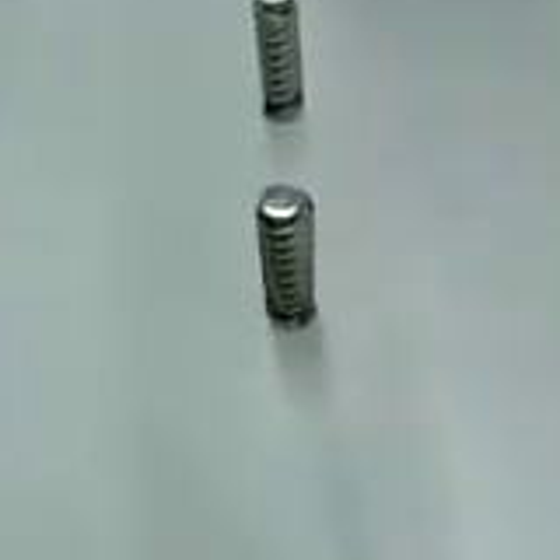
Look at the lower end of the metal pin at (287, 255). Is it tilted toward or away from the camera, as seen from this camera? Away.
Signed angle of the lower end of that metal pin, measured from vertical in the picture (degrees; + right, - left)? 4
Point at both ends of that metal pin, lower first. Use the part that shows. (292, 324) and (283, 186)
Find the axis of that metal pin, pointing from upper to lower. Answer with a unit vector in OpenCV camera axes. (0.05, 0.57, 0.82)
